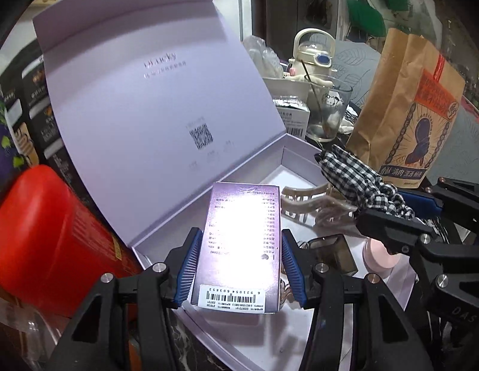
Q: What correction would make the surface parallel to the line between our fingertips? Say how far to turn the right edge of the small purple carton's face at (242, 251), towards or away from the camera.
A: Turn it 1 degree away from the camera
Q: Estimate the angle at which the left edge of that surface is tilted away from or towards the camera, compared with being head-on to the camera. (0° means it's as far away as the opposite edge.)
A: 0 degrees
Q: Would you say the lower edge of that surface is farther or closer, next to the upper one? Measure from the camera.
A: Closer
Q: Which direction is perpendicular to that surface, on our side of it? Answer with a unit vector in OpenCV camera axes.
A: x=-0.01, y=-0.58, z=-0.82
